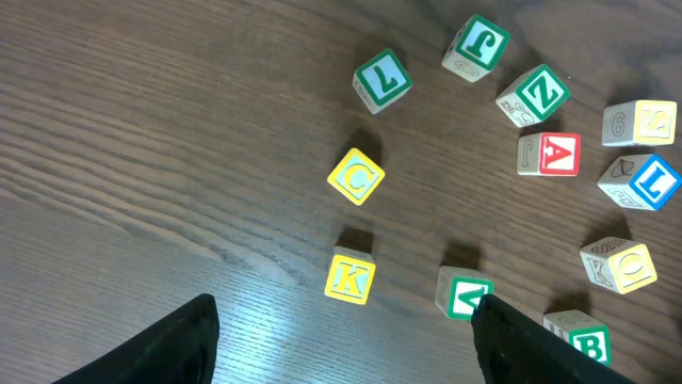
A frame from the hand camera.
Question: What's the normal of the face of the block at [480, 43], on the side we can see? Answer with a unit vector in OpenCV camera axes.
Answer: x=0.01, y=0.02, z=-1.00

